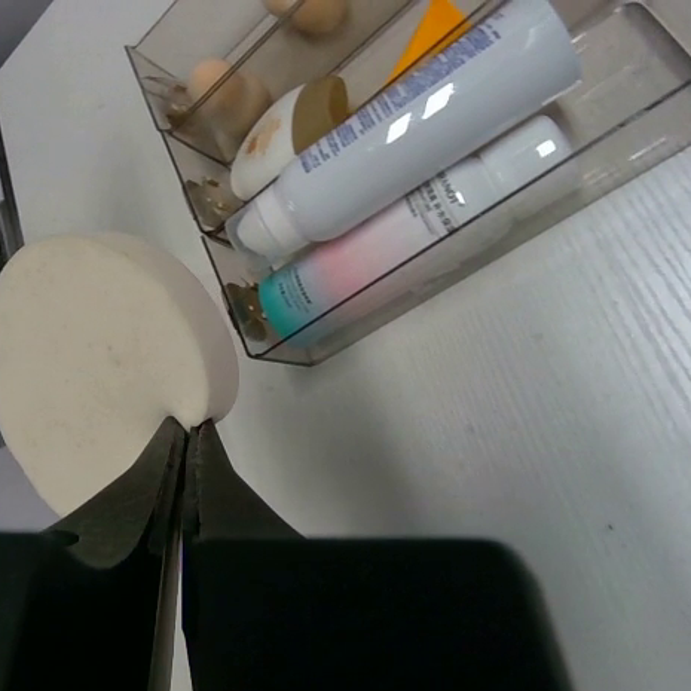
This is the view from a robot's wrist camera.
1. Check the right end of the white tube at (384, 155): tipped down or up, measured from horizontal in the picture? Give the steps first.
Ends: right (568, 34); left (238, 251)
Result: up
